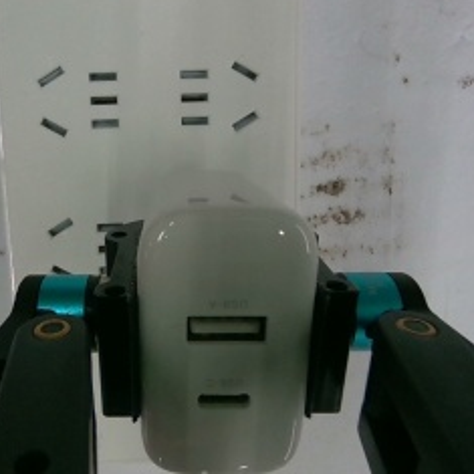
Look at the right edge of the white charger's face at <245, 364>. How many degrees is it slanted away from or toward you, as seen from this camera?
away from me by 13°
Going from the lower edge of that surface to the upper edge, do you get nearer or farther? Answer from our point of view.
nearer
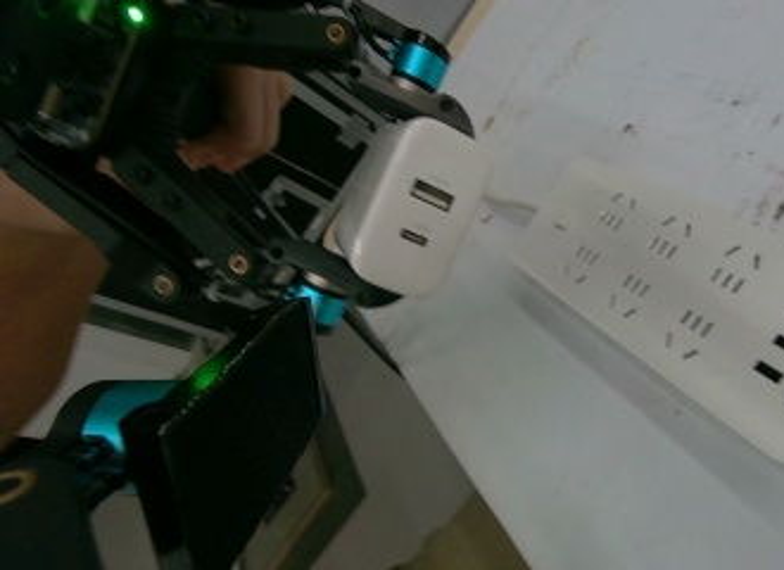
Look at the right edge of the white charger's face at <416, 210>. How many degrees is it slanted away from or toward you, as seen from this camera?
away from me by 9°
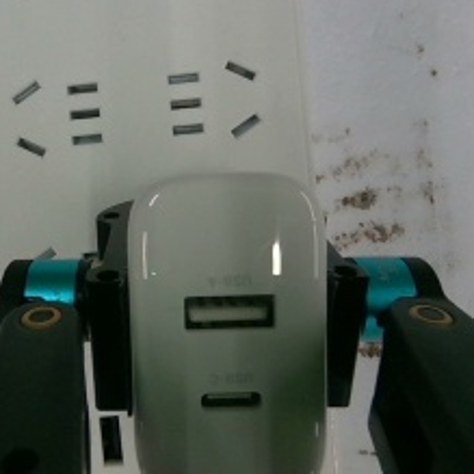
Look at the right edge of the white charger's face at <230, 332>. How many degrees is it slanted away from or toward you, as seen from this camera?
away from me by 7°
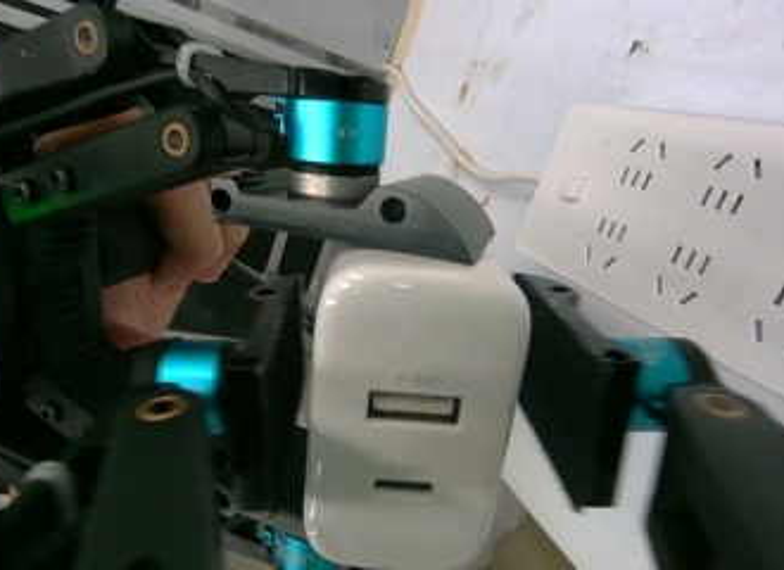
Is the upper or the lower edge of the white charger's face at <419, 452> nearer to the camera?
the upper edge
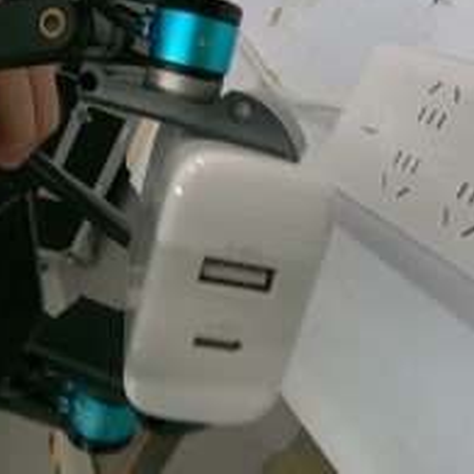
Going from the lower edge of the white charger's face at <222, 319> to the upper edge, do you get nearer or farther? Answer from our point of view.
nearer
